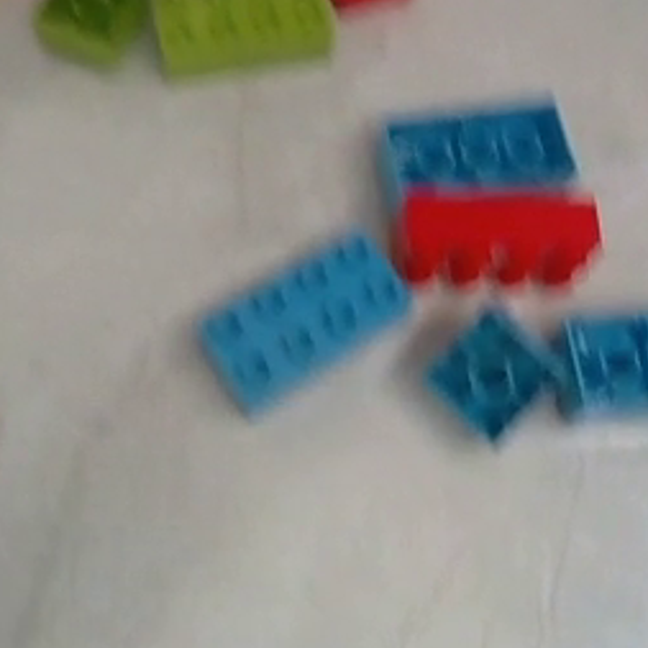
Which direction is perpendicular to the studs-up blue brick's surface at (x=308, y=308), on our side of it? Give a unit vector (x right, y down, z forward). (0.10, -0.31, -0.94)
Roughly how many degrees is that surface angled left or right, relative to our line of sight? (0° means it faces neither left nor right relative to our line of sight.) Right by 5 degrees
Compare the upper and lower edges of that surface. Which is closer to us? Lower
